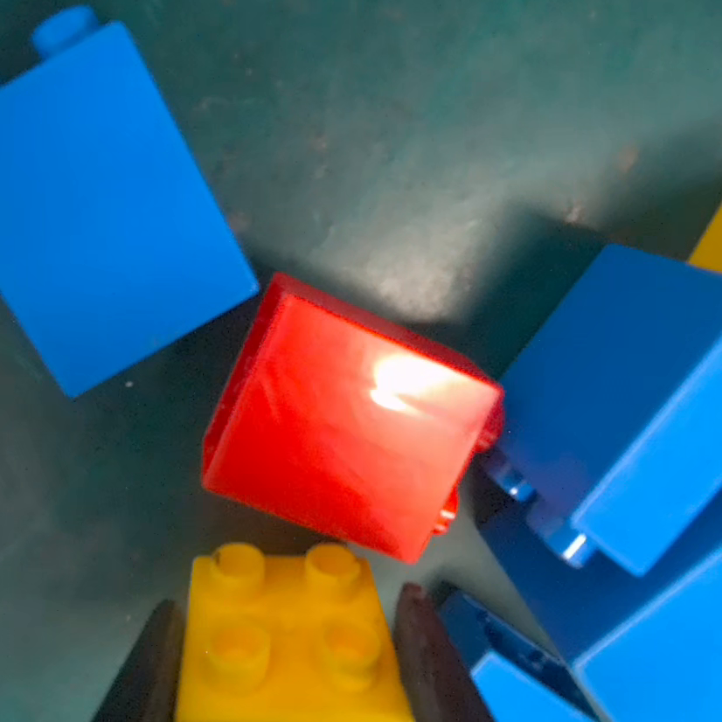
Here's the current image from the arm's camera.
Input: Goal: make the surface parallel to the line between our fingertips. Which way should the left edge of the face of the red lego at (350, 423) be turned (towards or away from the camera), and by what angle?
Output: Turn it away from the camera by 5 deg
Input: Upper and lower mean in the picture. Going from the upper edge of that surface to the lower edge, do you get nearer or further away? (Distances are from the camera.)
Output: Further away
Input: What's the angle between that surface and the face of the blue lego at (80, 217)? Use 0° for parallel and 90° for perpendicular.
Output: 3 deg
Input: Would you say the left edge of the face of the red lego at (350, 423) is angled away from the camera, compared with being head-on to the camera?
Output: No
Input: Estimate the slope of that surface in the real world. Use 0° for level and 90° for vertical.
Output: 2 deg
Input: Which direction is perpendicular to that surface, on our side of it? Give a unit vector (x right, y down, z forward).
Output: x=0.22, y=0.35, z=-0.91
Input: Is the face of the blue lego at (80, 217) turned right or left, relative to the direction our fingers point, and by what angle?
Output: Right by 5 deg
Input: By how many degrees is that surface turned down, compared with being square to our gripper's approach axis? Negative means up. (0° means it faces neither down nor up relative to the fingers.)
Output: -12
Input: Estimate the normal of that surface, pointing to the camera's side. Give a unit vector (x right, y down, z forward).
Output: x=0.21, y=0.40, z=-0.89
